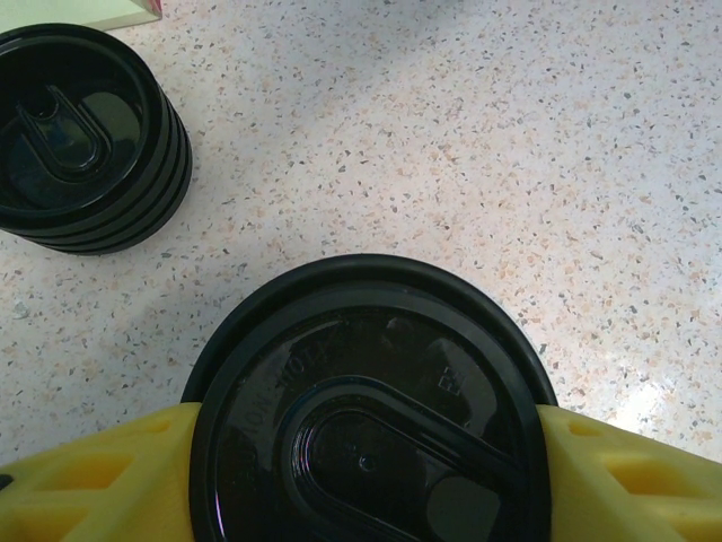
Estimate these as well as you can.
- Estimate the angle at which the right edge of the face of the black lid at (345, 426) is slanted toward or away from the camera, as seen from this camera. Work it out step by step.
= Normal (right, down, forward): (0.03, -0.24, -0.97)
Result: 0°.
